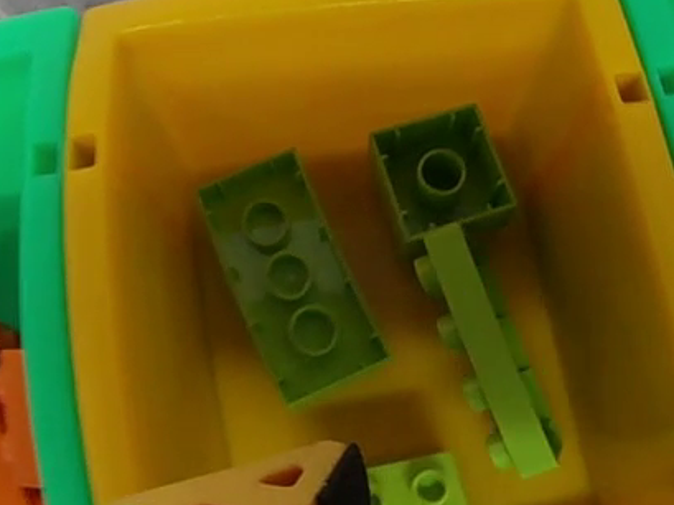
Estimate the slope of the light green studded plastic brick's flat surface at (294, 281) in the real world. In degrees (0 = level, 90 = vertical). 2°.
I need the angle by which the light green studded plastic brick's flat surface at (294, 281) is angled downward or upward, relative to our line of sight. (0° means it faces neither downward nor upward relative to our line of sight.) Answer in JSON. {"direction": "up", "degrees": 9}
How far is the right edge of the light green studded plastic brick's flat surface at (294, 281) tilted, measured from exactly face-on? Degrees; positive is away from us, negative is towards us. -7
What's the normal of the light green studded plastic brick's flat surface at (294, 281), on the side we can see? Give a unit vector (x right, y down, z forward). x=-0.06, y=-0.19, z=-0.98
